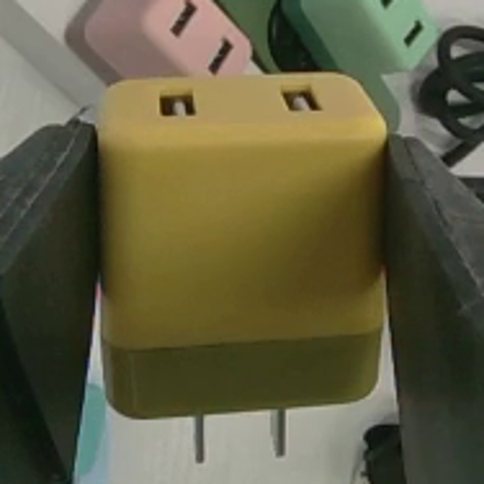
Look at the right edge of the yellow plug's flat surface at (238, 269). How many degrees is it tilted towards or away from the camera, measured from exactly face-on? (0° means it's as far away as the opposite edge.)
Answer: Away by 7 degrees
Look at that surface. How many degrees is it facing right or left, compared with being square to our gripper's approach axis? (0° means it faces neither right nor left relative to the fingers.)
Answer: Right by 11 degrees
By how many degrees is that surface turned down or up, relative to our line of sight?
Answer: Down by 32 degrees
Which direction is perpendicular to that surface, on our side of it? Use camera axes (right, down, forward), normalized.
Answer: x=0.11, y=0.50, z=-0.86
